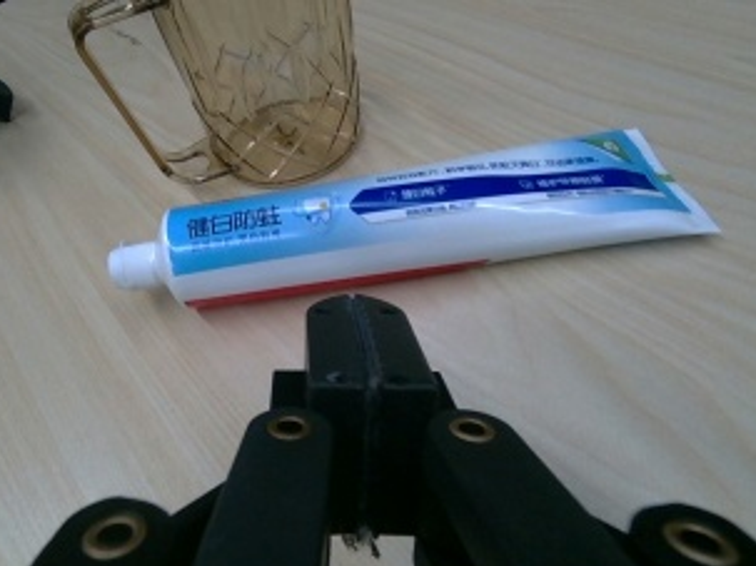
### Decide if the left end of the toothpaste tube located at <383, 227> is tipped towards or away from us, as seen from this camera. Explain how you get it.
Ends: left <109, 275>; right <713, 170>
Axis, right to left (right, down, forward): [-0.98, 0.17, -0.14]
Result: towards us

